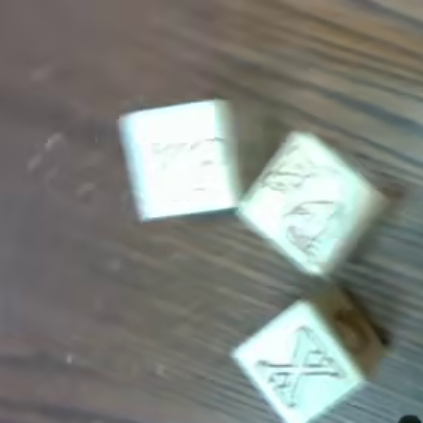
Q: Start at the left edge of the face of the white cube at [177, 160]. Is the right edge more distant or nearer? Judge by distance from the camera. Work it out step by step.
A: Normal (right, down, forward): (-0.53, 0.03, -0.85)
Result: nearer
